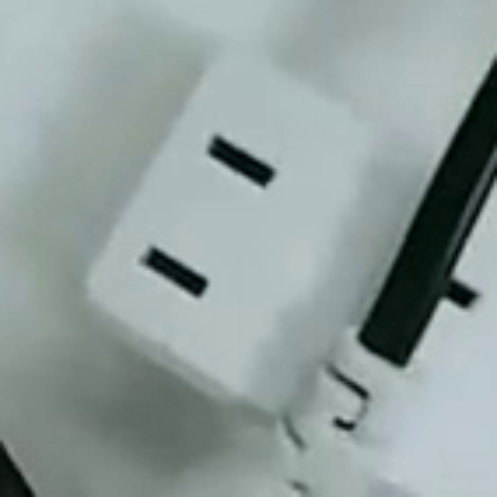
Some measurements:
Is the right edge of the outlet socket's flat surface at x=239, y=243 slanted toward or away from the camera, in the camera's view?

Toward.

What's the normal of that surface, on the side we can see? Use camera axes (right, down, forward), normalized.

x=-0.15, y=-0.02, z=-0.99

